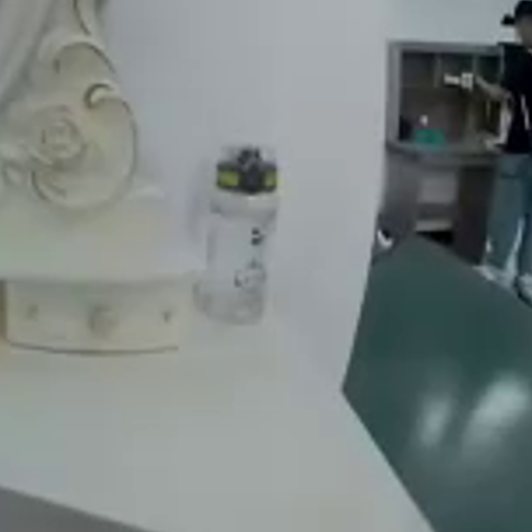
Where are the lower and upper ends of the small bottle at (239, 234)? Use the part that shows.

(228, 320) and (245, 148)

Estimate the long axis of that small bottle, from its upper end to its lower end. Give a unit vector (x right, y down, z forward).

x=-0.12, y=0.96, z=0.24

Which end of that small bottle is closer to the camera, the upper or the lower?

The upper end.

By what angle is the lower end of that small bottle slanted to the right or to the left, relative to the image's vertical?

6 degrees to the left.

